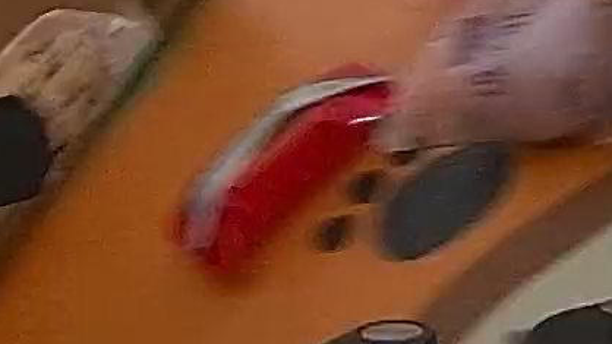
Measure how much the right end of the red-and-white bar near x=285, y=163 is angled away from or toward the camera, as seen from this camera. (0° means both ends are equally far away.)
Away from the camera by 4 deg.
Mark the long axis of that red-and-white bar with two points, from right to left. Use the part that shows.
x=386, y=74 and x=187, y=252
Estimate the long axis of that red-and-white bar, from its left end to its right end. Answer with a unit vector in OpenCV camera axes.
[0.75, -0.65, 0.08]
